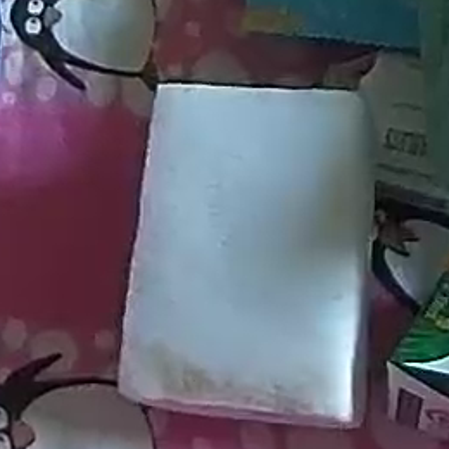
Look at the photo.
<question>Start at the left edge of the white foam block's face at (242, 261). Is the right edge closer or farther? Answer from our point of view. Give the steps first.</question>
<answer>Normal (right, down, forward): (-0.22, -0.26, -0.94)
Result: closer</answer>
